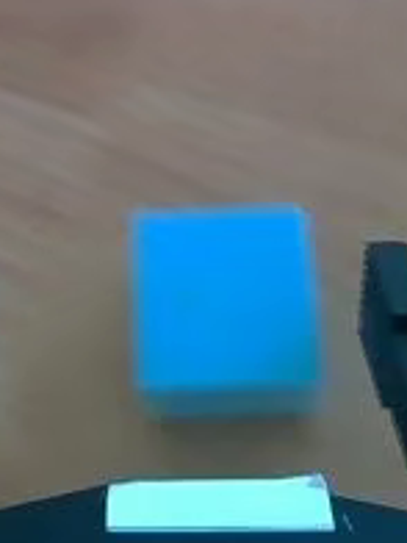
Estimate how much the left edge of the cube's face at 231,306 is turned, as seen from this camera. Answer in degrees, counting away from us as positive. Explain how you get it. Normal (right, down, forward): [-0.02, -0.22, -0.98]
Result: 0
